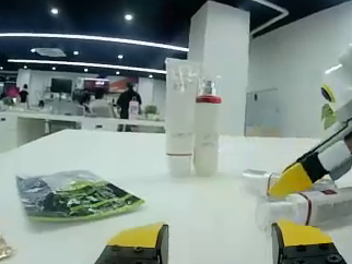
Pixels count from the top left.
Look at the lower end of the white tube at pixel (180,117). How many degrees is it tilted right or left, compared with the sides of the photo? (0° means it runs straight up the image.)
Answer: left by 3 degrees
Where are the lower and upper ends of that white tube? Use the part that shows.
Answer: (178,176) and (183,59)
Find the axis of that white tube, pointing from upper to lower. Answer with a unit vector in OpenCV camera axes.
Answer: (-0.04, 1.00, 0.03)
